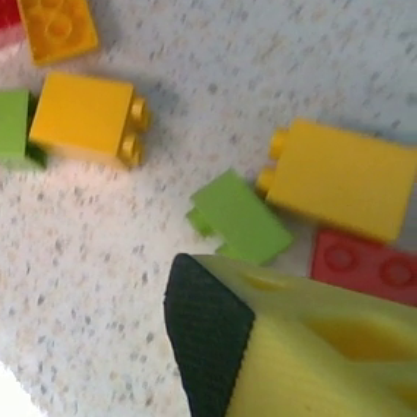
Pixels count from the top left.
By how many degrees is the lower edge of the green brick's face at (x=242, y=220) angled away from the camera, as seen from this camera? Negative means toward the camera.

-8

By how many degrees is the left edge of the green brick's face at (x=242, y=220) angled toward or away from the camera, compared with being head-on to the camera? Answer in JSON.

{"direction": "away", "degrees": 1}

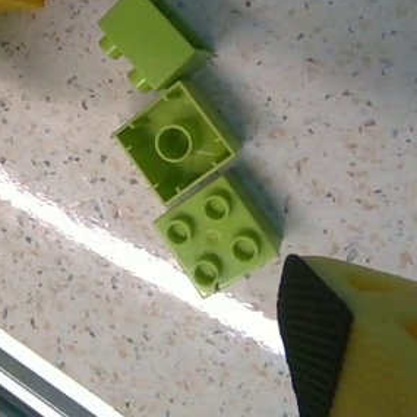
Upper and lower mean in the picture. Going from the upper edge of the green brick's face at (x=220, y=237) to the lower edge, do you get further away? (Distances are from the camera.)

yes

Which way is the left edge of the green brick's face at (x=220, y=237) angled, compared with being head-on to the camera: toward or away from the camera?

away

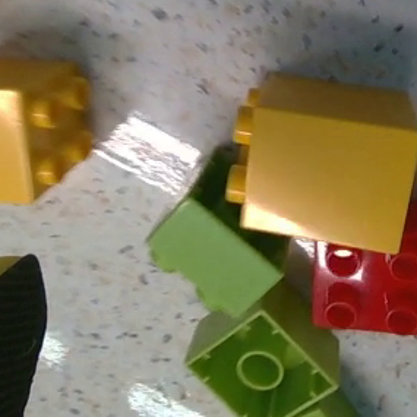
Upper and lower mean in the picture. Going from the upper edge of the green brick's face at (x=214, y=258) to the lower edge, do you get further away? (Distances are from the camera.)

yes

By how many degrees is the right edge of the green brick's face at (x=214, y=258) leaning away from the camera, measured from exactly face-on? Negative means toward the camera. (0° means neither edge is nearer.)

-16

